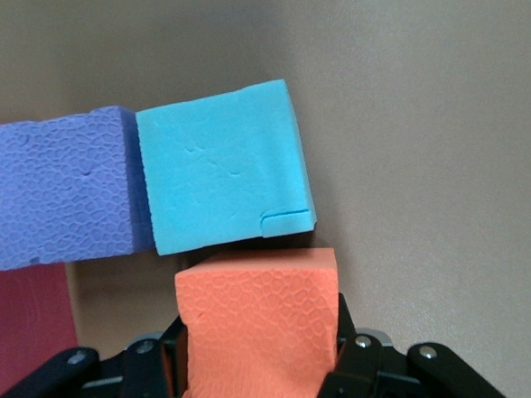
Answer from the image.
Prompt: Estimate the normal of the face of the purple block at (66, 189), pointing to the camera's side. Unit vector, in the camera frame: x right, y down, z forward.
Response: (-0.14, -0.03, -0.99)

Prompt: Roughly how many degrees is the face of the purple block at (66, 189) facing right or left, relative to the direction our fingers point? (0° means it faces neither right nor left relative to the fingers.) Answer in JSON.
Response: {"direction": "left", "degrees": 4}

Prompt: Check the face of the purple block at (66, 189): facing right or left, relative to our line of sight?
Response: left

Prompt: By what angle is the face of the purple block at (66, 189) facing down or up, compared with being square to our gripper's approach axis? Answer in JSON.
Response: {"direction": "up", "degrees": 11}

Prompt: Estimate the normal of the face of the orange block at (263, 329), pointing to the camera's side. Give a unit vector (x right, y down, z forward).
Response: (-0.18, 0.04, -0.98)

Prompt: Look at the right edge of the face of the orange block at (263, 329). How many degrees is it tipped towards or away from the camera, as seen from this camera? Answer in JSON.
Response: {"direction": "towards", "degrees": 11}

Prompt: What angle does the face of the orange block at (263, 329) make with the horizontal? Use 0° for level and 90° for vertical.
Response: 4°

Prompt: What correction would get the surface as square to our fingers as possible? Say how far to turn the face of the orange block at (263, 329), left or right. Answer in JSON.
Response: {"turn": "right", "degrees": 7}

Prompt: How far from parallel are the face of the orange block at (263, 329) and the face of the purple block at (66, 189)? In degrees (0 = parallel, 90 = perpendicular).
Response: 4°

